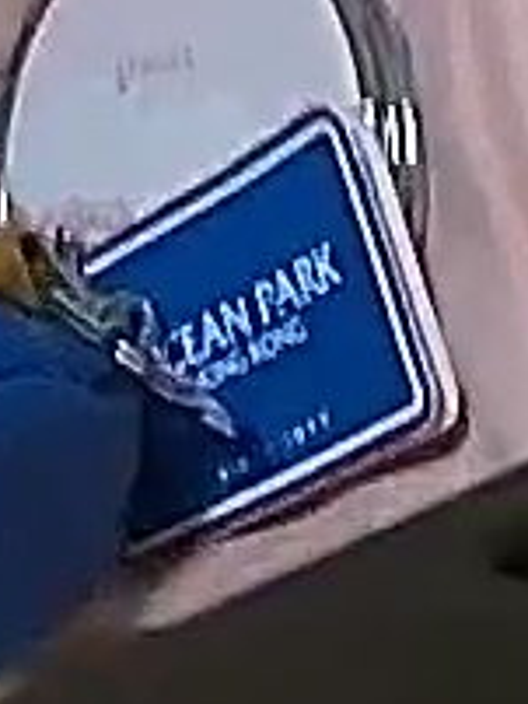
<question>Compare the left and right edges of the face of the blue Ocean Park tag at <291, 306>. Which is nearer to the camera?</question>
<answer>The right edge.</answer>
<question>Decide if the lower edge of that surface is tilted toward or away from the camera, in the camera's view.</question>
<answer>Toward.</answer>
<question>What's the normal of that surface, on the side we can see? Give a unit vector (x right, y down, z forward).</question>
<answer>(-0.62, -0.12, -0.78)</answer>
